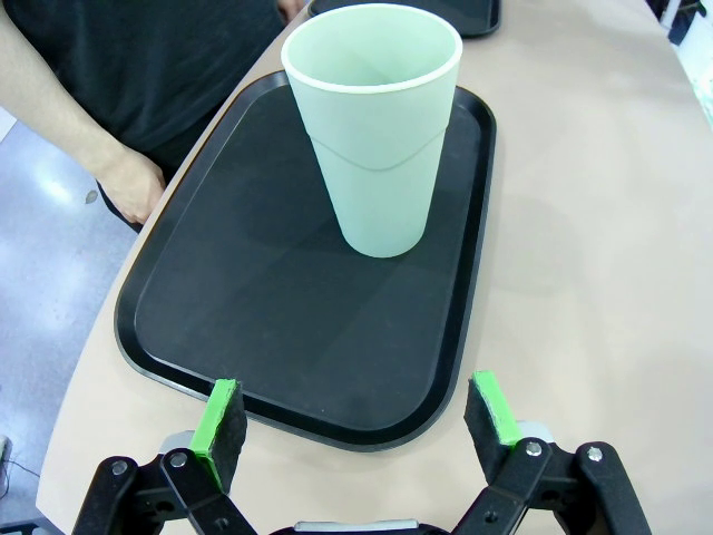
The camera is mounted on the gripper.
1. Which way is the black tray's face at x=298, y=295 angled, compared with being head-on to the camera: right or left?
Left
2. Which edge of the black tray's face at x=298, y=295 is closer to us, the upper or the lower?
Lower
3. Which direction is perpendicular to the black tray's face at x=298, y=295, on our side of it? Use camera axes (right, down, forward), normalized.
x=-0.08, y=-0.46, z=-0.88
